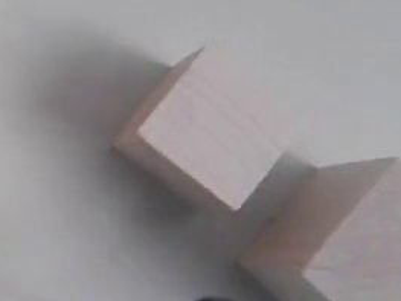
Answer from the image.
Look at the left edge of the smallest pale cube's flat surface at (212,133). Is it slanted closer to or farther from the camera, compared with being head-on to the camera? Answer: Closer
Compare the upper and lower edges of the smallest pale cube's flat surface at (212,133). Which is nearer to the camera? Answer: Lower
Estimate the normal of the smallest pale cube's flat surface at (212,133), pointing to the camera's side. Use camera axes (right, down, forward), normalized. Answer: (0.31, -0.12, -0.94)
